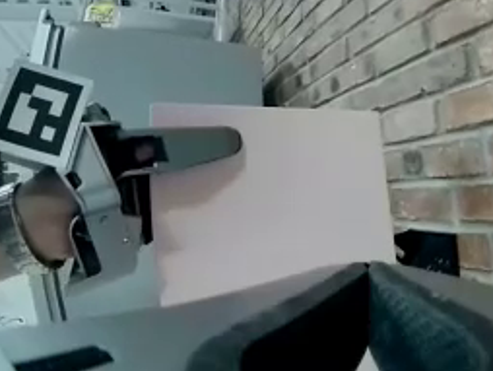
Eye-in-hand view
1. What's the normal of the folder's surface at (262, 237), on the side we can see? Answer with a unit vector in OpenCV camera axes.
x=0.09, y=-0.07, z=-0.99
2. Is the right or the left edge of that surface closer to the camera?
Left
